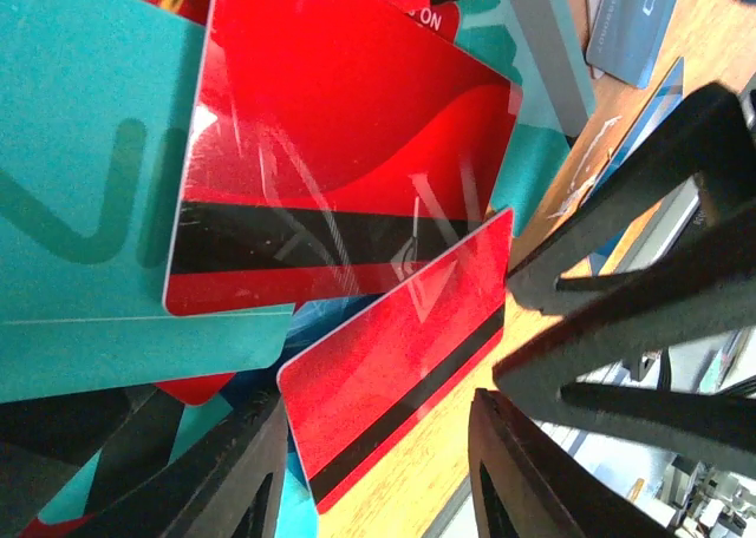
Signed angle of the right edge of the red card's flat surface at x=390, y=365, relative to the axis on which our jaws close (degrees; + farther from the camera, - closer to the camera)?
45

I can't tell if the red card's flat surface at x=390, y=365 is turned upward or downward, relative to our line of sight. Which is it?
Down.

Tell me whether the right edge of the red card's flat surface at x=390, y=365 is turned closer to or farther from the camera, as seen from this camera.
Farther.

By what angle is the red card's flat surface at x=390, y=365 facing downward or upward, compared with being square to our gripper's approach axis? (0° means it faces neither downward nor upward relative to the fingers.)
3 degrees down.

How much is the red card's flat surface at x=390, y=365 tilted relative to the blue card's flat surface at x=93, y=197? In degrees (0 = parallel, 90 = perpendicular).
4 degrees.

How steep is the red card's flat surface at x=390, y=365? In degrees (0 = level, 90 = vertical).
1 degree.

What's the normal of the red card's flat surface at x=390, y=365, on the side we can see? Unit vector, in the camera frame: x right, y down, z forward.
[0.69, 0.37, -0.62]

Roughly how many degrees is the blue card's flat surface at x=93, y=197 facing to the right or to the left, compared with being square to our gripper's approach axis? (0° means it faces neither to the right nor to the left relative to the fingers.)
42 degrees right.

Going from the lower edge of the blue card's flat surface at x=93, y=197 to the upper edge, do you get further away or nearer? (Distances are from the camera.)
Nearer.

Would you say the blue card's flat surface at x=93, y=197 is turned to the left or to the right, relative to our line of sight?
Right.

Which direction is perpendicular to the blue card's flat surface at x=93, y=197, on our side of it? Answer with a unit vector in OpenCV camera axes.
[0.66, 0.35, -0.66]

